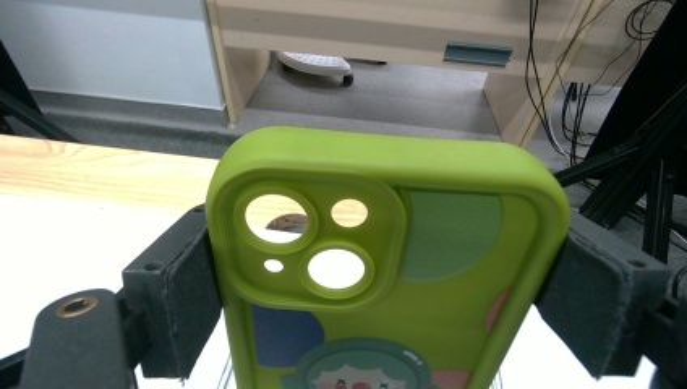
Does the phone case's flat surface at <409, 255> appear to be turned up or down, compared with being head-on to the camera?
Down
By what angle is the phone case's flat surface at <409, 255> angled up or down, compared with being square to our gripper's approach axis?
Down by 10°
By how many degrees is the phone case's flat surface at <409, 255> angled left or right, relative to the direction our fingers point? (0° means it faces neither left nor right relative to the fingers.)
Left by 1°
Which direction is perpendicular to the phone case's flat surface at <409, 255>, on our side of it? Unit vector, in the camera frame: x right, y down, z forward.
(-0.01, 0.47, -0.88)
